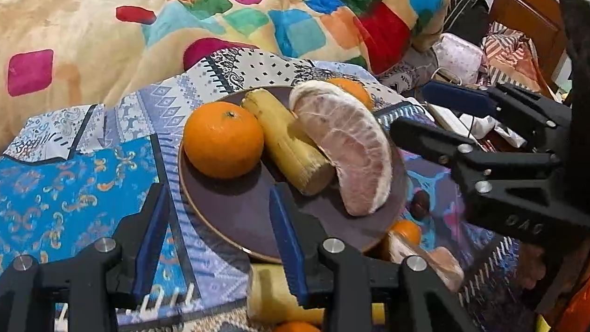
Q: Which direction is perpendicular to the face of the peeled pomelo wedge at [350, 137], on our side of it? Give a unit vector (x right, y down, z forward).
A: (0.04, 0.06, -1.00)
